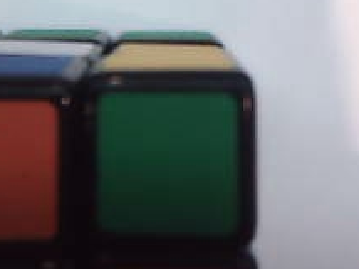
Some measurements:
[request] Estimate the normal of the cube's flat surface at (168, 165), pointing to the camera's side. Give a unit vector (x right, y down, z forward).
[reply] [0.02, 0.17, -0.99]
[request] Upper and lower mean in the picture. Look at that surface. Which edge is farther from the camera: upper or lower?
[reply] lower
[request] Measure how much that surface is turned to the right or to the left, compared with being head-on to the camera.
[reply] 0 deg
